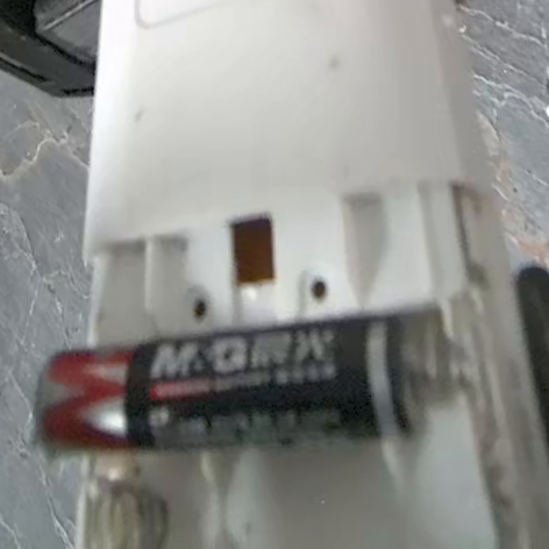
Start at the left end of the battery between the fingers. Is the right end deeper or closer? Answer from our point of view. closer
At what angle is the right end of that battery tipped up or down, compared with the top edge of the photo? 6° up
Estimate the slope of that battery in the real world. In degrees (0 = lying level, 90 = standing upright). 16°
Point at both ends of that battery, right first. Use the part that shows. x=452, y=367 and x=35, y=410
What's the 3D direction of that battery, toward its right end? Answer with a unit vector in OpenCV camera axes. x=0.93, y=-0.12, z=-0.34
